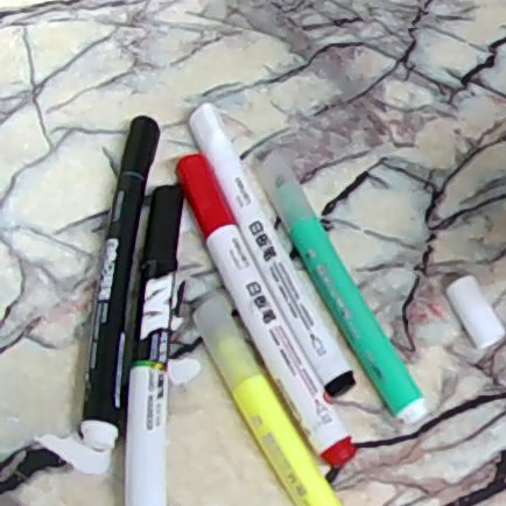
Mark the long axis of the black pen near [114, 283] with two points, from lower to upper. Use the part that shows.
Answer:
[101, 450] and [146, 116]
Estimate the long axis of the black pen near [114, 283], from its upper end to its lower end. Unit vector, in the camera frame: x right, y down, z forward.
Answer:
(-0.06, 0.86, -0.50)
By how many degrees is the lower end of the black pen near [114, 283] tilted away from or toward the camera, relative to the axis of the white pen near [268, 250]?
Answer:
toward by 2°
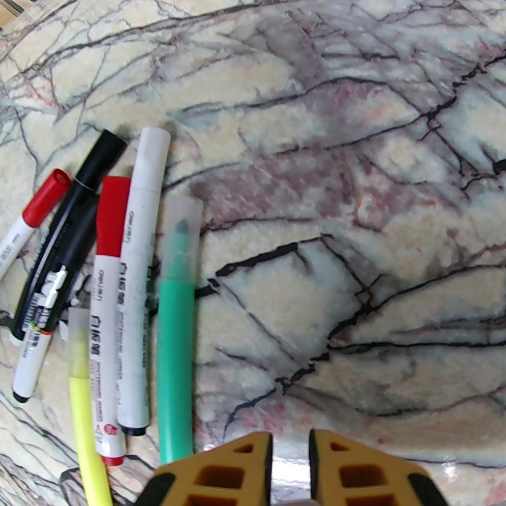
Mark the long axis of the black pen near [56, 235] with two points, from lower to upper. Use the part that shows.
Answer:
[14, 342] and [115, 135]
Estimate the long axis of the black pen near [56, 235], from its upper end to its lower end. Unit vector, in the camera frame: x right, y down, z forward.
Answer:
(-0.55, 0.83, 0.01)
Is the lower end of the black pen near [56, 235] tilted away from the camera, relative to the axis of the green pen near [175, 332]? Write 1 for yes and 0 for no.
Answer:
1
